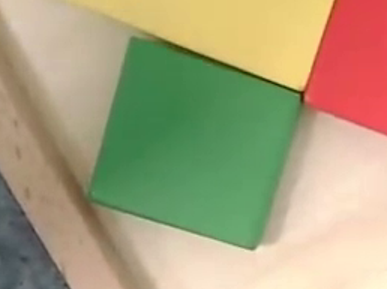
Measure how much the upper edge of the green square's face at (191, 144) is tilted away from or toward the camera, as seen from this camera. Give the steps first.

Normal (right, down, forward): x=-0.20, y=0.00, z=-0.98
Result: 0 degrees

